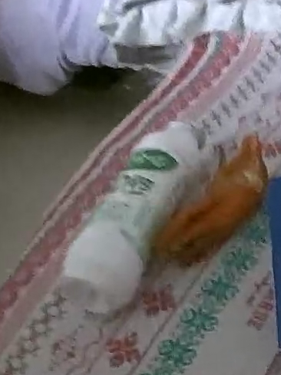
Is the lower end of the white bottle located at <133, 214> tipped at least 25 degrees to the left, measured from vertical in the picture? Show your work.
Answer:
Ends: lower <78, 304>; upper <194, 127>
Result: yes
